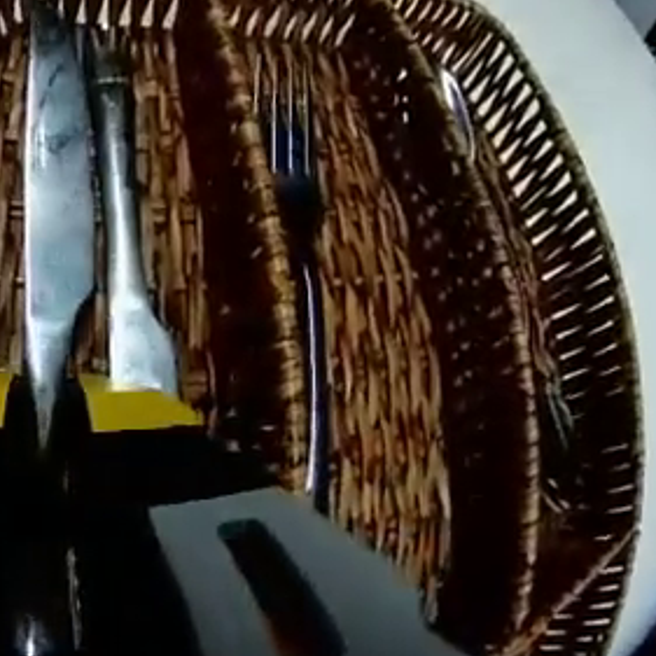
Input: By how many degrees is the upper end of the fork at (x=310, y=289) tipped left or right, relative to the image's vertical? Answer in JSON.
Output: {"direction": "left", "degrees": 5}
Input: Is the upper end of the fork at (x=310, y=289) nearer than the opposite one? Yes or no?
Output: No
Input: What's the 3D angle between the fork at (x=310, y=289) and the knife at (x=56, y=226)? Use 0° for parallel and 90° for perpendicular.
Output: 7 degrees
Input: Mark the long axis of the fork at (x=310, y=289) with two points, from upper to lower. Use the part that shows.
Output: (x=271, y=66) and (x=312, y=513)
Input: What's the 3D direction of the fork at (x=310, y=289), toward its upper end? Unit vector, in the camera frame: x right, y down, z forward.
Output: (-0.12, -0.96, 0.24)
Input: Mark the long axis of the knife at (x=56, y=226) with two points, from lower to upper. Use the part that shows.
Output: (x=49, y=449) and (x=59, y=1)
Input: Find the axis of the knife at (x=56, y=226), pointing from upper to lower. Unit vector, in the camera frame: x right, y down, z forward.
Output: (0.15, 0.98, -0.13)
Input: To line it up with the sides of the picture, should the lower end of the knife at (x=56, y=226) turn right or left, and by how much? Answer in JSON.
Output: {"turn": "right", "degrees": 1}
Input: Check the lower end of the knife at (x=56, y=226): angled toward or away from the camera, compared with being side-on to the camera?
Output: Toward
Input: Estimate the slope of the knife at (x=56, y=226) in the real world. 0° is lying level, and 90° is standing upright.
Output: 5 degrees
